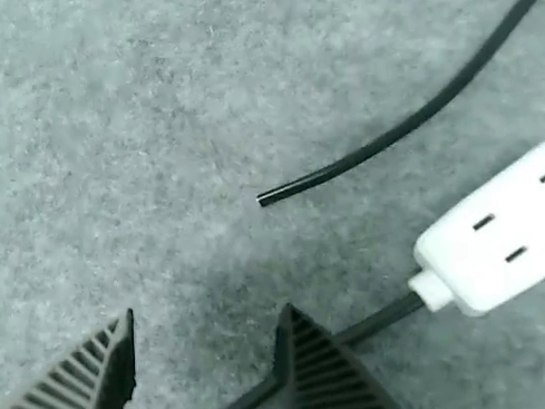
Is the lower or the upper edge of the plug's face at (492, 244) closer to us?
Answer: the lower edge
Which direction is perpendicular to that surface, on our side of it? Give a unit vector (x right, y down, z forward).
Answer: [-0.25, -0.30, -0.92]
